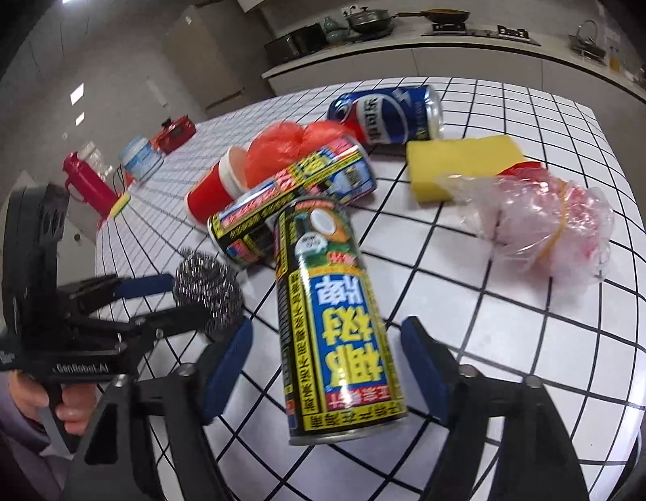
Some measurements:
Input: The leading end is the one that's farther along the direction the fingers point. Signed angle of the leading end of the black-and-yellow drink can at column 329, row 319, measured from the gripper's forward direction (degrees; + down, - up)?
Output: -41
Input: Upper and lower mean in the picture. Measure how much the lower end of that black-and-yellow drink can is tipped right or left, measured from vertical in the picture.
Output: 9° right
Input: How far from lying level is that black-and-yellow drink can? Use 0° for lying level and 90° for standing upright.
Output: 5°
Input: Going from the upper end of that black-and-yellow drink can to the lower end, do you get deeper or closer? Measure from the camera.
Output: Closer
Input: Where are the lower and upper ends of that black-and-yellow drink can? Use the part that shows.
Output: column 348, row 440 and column 310, row 195
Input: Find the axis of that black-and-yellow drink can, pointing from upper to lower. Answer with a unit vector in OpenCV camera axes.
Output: (0.13, 0.81, -0.57)
